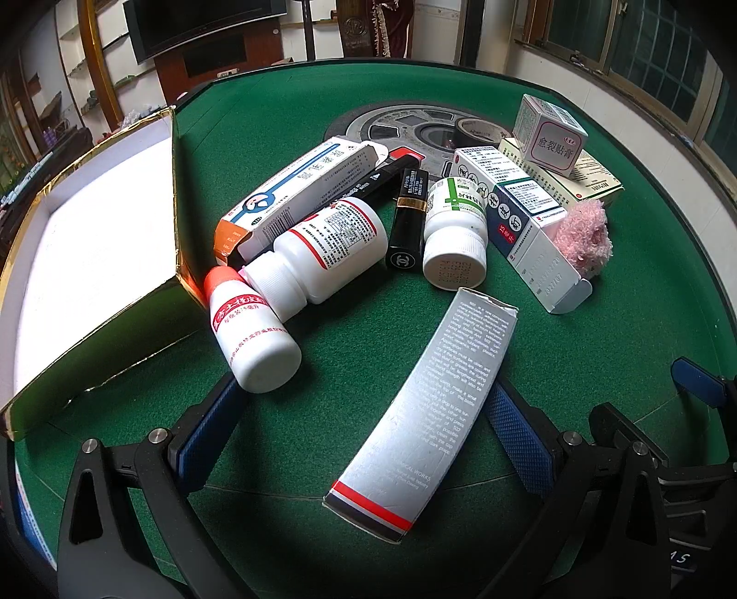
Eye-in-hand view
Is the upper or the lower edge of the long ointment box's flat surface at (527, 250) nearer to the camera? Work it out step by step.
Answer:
Normal (right, down, forward): x=-0.88, y=0.38, z=-0.28
Result: Upper.
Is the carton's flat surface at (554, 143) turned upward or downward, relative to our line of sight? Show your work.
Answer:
Normal (right, down, forward): x=-0.18, y=0.82, z=-0.54
Result: Down.
